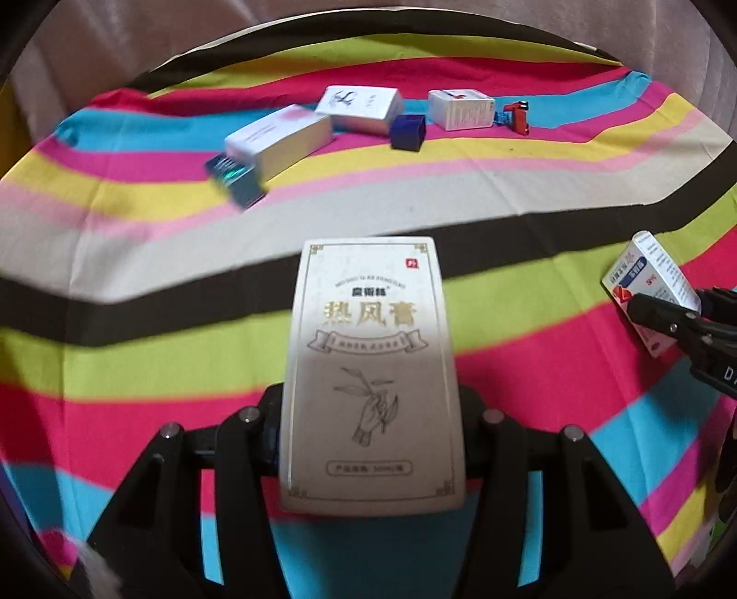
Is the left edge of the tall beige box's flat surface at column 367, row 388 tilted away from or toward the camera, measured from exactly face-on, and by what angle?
1 deg away
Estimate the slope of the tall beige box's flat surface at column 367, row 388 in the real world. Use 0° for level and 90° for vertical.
3 deg
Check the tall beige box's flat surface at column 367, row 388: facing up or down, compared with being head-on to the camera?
up
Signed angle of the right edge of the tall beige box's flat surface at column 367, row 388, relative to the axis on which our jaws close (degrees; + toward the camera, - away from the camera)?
1
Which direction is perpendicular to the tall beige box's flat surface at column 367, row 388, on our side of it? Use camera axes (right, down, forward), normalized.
x=-0.02, y=-0.52, z=-0.86
